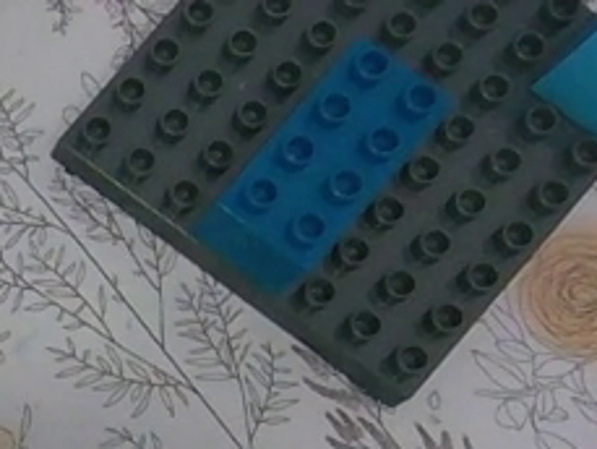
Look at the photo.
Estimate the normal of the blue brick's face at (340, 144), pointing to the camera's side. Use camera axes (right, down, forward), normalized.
x=0.39, y=-0.44, z=-0.81
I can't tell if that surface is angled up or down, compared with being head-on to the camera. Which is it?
Up
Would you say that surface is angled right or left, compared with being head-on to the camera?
Right
